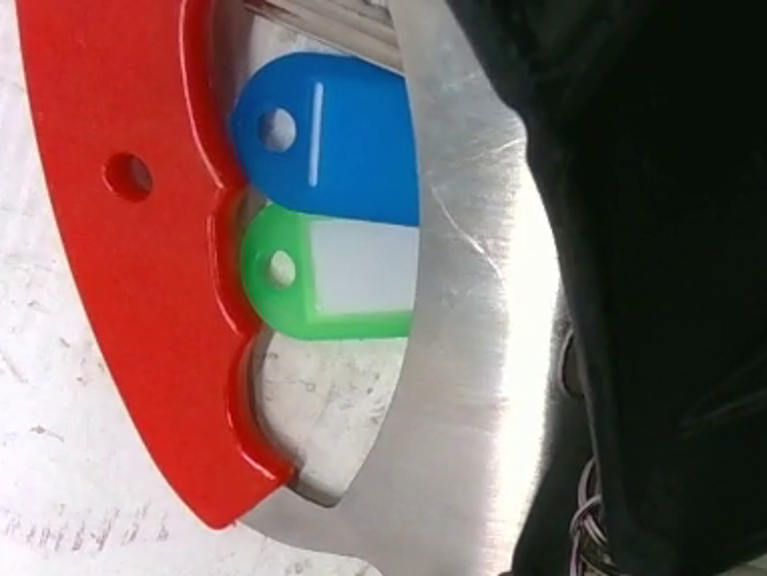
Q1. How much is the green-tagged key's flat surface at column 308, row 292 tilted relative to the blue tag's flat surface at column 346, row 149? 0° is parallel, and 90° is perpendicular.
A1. 3°

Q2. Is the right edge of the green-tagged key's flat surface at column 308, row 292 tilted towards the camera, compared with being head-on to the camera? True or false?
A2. true

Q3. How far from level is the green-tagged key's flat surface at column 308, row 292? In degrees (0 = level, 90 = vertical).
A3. 4°

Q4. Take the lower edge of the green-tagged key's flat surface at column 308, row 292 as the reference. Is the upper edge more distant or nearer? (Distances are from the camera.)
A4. nearer

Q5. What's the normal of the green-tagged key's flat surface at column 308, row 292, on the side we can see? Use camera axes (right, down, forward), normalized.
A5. x=-0.29, y=0.17, z=-0.94

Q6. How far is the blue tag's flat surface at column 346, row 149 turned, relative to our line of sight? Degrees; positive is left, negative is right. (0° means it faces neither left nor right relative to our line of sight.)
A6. 18

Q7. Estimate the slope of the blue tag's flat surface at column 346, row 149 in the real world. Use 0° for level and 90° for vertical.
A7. 6°

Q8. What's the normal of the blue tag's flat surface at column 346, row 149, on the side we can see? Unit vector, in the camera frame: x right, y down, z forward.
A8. x=-0.28, y=0.12, z=-0.95

